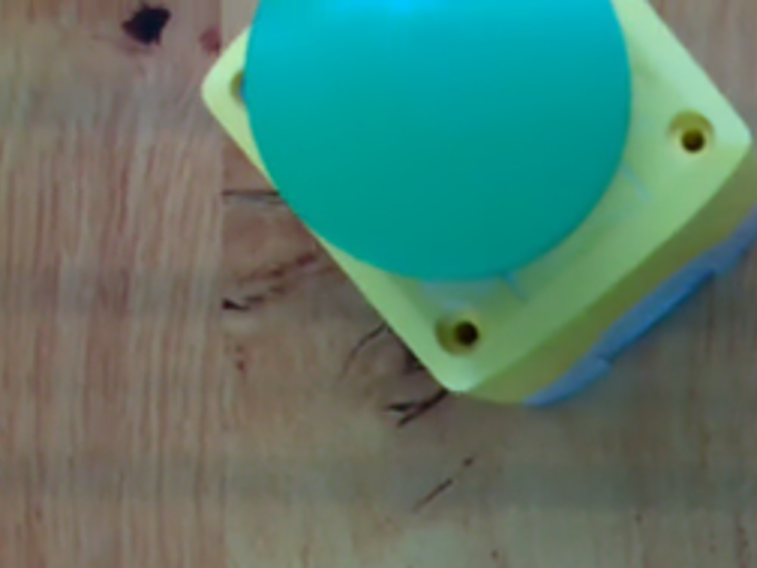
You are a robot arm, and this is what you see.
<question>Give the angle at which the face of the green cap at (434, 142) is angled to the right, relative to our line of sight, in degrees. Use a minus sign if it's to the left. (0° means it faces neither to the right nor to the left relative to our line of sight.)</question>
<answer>-16</answer>
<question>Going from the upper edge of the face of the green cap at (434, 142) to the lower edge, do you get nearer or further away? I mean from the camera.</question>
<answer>Nearer.</answer>
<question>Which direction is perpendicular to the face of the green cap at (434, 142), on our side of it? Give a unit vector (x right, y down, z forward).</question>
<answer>(-0.31, -0.07, -0.95)</answer>
